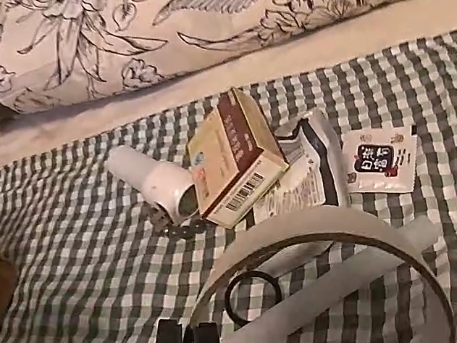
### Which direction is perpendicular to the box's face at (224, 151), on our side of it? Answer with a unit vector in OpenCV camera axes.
x=-0.79, y=-0.40, z=-0.47

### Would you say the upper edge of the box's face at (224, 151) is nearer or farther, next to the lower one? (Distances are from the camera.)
Farther

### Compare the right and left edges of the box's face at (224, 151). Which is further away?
The left edge

